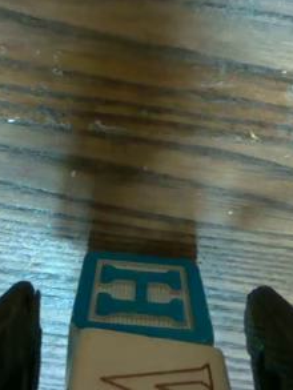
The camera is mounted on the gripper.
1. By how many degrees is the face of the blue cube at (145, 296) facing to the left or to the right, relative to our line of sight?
9° right
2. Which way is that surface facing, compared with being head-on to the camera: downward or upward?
Up
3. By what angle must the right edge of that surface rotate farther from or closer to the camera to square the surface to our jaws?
Turn it 6° closer to the camera
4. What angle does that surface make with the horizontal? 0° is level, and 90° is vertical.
89°
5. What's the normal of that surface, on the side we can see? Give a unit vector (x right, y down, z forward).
x=0.10, y=-0.91, z=-0.40
